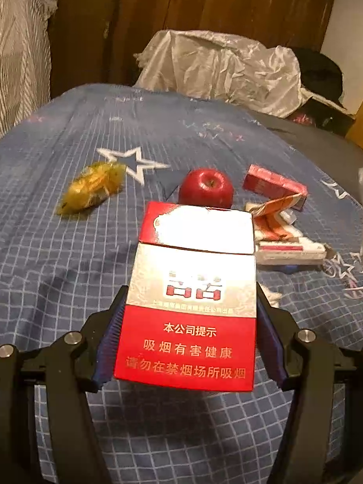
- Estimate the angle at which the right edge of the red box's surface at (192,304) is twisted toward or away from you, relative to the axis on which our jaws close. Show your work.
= Normal (right, down, forward): [0.02, -0.53, -0.85]
Line between the fingertips: [1.00, 0.01, -0.02]
Result: 2 degrees away
